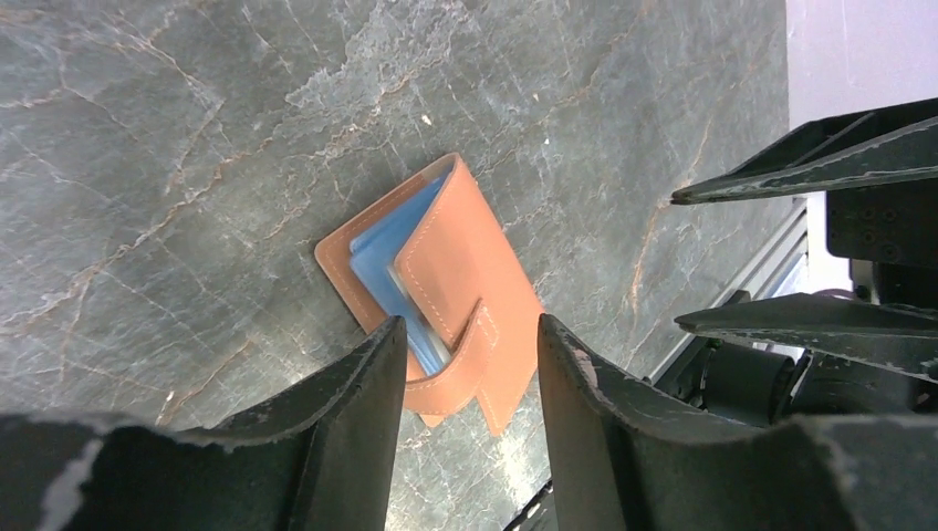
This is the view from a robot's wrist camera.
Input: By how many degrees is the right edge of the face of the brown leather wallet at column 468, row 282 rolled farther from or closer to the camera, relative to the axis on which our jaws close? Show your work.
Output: Normal (right, down, forward): [0.84, -0.13, -0.53]
Line between the fingertips: [1.00, -0.01, -0.01]
Result: Farther from the camera by 58°.
